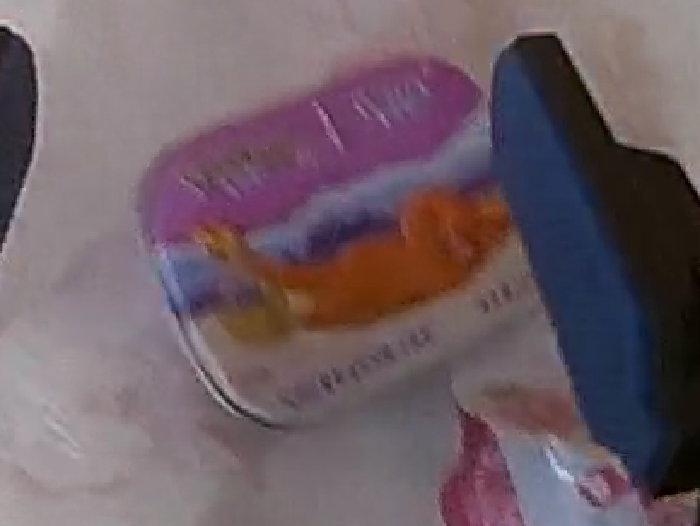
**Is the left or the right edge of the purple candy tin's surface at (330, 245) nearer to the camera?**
Left.

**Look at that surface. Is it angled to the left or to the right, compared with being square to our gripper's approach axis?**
Right.

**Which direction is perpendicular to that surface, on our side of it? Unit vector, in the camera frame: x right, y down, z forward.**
x=0.28, y=-0.05, z=-0.96

